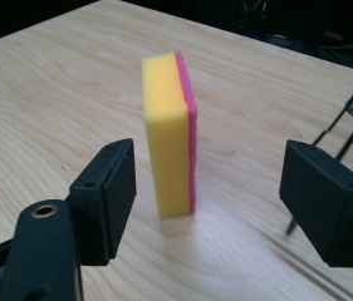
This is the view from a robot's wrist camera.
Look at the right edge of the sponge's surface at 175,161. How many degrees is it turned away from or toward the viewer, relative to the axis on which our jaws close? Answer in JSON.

{"direction": "away", "degrees": 7}

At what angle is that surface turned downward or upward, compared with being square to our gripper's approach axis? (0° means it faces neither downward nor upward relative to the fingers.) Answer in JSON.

{"direction": "down", "degrees": 29}

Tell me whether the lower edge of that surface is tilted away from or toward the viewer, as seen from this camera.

Away.

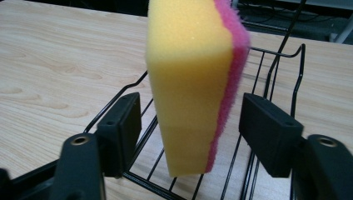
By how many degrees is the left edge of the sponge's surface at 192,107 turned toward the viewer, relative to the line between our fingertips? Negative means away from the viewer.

1

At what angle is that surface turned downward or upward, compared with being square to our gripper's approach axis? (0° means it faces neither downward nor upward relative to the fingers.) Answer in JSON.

{"direction": "down", "degrees": 32}

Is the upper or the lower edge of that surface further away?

The lower edge.

